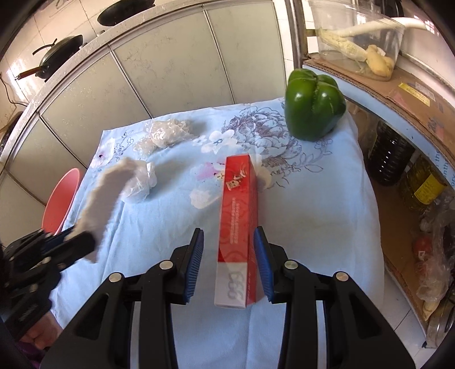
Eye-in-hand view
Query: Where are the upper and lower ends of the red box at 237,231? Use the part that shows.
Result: 239,153 and 233,308
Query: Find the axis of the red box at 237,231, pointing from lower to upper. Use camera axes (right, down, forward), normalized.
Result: x=0.06, y=-0.84, z=0.54
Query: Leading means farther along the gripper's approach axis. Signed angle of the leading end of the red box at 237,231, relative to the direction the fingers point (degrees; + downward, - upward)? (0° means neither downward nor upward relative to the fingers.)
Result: -43
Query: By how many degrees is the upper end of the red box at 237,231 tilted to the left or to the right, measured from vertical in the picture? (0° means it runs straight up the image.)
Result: 2 degrees to the right
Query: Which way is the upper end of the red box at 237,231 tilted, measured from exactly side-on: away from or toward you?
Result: away from me
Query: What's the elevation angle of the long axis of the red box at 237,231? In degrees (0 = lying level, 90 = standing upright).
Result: 0 degrees
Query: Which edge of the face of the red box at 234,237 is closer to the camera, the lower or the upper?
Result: the lower edge
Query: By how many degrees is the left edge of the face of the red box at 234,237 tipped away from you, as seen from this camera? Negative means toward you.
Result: 13
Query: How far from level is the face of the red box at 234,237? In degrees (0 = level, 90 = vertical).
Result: 1 degree
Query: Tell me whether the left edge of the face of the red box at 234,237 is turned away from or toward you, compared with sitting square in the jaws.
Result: away from me
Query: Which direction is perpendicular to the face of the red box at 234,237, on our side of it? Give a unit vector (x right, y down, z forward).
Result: x=-0.25, y=-0.54, z=-0.81
